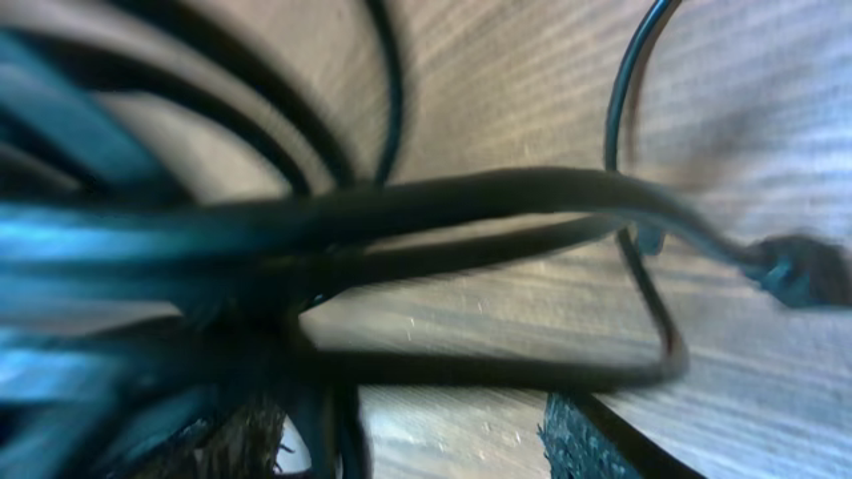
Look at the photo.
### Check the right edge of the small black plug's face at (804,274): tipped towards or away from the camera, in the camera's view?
Towards.

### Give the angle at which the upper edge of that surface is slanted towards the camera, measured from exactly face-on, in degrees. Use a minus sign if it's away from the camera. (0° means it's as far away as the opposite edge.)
7

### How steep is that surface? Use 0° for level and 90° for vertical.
0°.

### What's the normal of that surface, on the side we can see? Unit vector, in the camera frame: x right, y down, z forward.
[-0.77, 0.06, -0.63]

